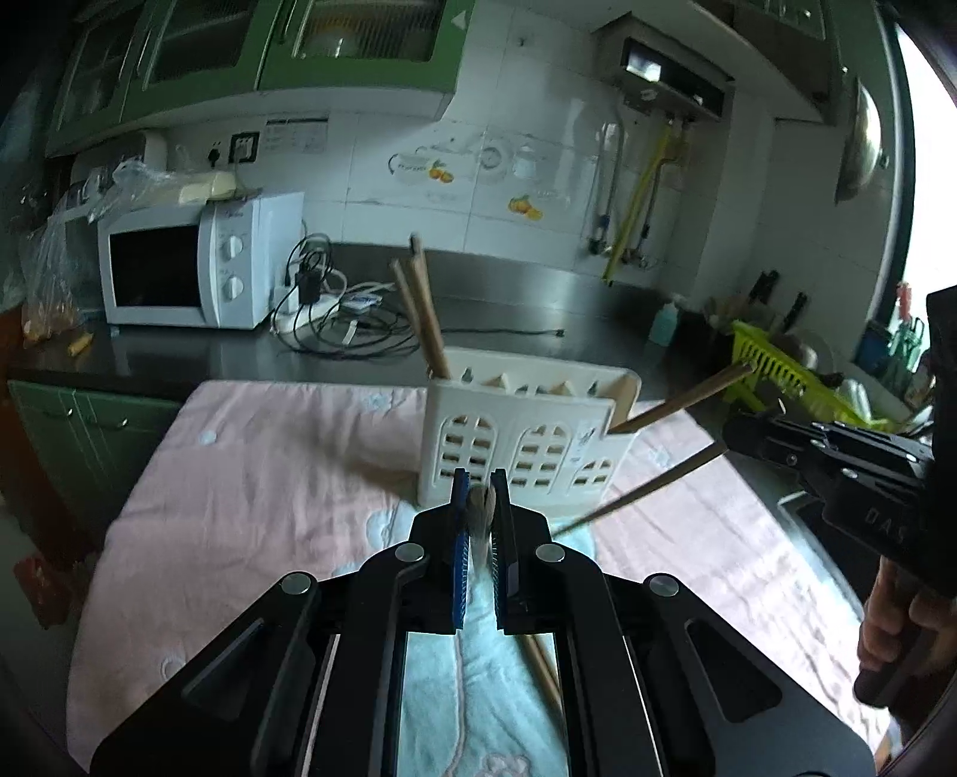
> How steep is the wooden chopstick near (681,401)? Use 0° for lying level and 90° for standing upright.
54 deg.
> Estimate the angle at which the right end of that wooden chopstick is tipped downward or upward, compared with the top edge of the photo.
27 deg up.
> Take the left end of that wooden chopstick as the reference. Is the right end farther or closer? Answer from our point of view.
Closer.
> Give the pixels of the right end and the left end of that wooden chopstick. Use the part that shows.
(751,364) and (609,435)
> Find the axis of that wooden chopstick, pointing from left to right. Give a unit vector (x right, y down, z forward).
x=0.60, y=-0.42, z=-0.68
